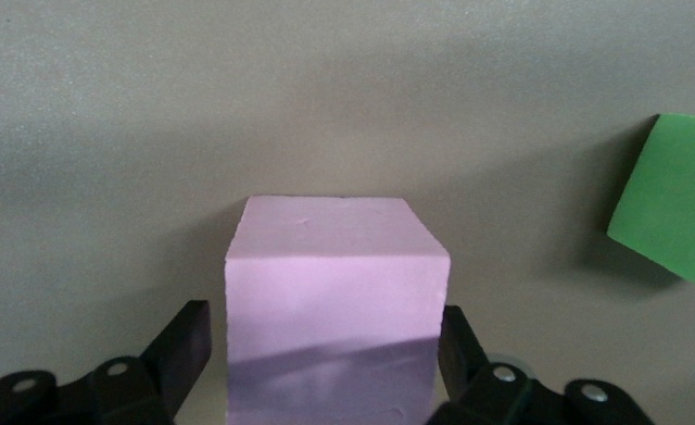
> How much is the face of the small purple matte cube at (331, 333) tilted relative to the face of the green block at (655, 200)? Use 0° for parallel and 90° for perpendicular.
87°
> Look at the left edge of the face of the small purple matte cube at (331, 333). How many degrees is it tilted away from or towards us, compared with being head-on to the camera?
Towards us by 7°
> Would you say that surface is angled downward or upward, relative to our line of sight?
Downward
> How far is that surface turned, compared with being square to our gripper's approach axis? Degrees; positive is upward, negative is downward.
-8
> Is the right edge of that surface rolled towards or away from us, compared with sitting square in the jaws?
Away from us
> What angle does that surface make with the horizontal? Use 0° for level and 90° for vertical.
1°
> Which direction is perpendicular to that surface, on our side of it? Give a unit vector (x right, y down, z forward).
x=0.13, y=0.31, z=-0.94
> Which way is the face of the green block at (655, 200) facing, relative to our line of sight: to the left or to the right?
To the left
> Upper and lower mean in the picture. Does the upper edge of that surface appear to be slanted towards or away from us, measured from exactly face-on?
Away from us
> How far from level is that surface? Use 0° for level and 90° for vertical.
86°
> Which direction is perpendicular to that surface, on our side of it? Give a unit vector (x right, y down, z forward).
x=-0.93, y=-0.24, z=-0.27
